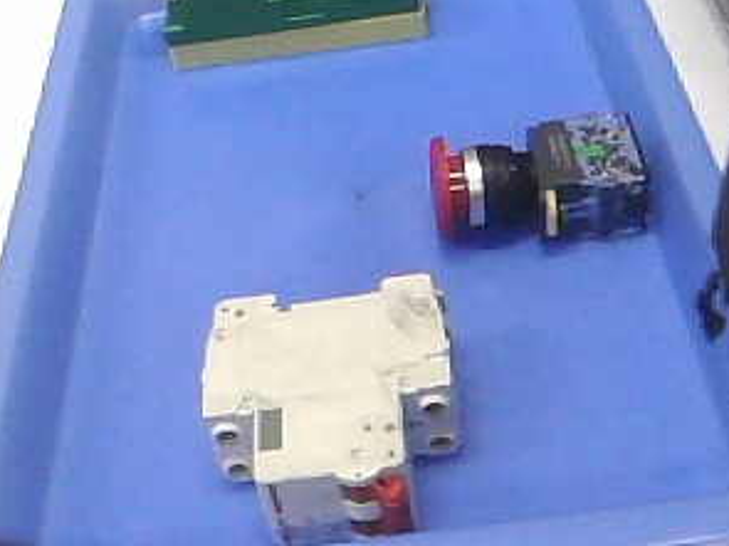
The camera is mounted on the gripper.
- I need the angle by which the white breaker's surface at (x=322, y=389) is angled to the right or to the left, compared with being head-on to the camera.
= Left by 11 degrees.
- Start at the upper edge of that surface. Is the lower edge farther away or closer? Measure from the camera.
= Closer.
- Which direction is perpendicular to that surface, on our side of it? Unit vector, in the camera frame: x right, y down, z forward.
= (-0.14, -0.63, -0.76)
